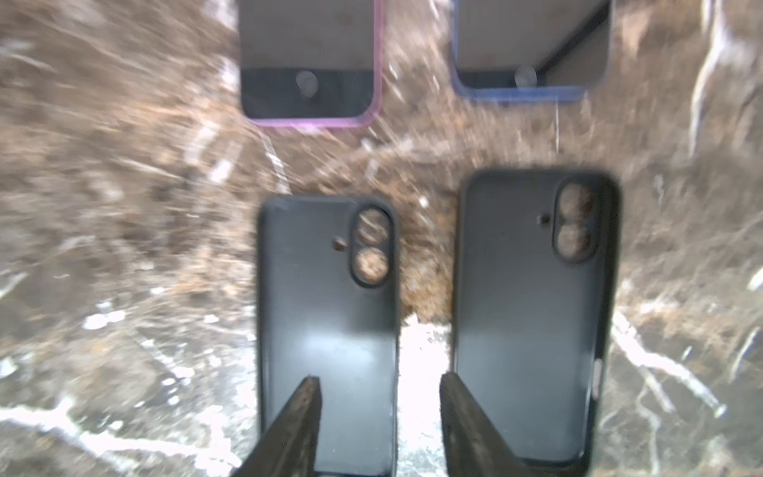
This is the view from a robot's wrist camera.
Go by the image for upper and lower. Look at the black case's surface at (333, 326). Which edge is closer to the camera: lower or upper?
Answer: Upper.
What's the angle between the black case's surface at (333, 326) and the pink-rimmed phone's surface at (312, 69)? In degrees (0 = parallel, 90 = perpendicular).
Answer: 1°.
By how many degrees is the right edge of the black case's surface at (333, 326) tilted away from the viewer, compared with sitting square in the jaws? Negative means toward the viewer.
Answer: -3
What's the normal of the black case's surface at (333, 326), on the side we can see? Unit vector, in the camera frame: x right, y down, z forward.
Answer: x=-0.05, y=0.08, z=-1.00
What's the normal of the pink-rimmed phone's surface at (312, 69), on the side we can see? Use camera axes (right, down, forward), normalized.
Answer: x=-0.06, y=0.07, z=-1.00
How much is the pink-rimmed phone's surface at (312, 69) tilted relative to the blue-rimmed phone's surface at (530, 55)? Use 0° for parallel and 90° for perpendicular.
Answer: 3°.
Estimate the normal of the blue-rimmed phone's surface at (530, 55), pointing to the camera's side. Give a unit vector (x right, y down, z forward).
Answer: x=-0.07, y=0.11, z=-0.99
